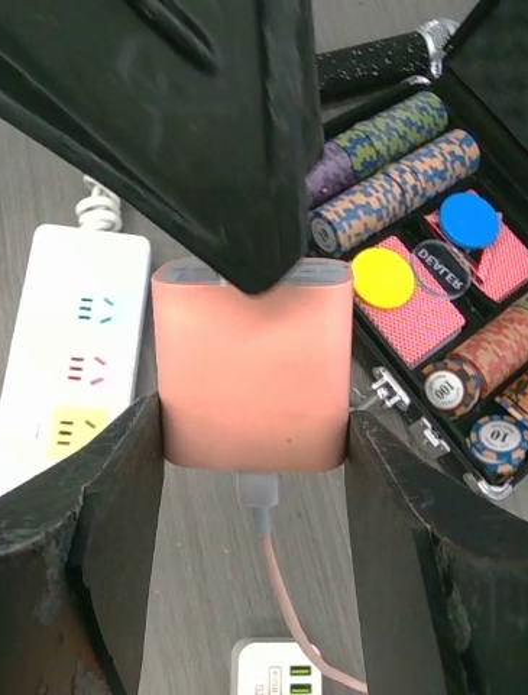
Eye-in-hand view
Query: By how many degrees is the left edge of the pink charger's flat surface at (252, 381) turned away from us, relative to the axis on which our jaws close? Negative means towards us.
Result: 2
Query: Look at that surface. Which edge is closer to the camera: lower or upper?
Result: the upper edge
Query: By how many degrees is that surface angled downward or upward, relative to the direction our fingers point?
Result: 31° upward
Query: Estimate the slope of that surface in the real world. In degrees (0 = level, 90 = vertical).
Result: 42°
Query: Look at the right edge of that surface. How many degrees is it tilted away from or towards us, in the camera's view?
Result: 3° towards us
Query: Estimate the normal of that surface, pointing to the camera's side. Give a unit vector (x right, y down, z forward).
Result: [-0.04, 0.33, -0.94]
